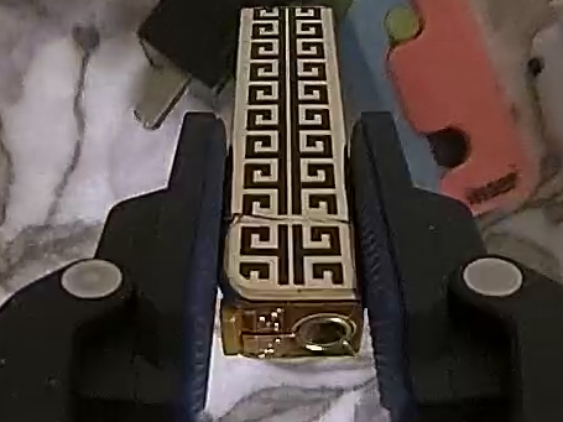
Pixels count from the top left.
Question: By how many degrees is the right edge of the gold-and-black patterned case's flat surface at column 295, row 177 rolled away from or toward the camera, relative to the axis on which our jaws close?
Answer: 3 degrees toward

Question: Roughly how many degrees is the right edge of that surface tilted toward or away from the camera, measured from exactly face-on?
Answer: 2 degrees toward

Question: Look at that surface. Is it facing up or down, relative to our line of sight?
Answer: up

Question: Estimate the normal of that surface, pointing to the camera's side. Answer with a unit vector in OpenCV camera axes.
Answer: [-0.04, -0.66, -0.75]

